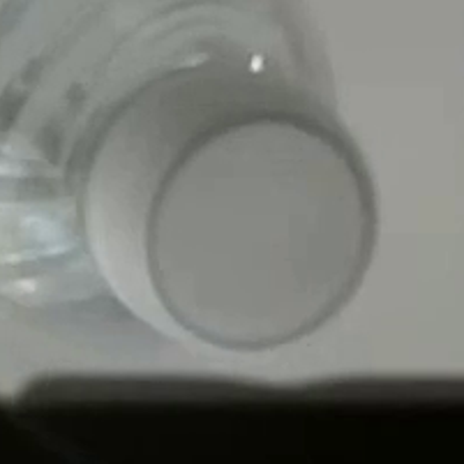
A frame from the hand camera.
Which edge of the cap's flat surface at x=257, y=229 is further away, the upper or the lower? the lower edge
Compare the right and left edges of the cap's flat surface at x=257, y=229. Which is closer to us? the left edge
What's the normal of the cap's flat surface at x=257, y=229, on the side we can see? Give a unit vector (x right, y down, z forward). (0.34, 0.24, -0.91)
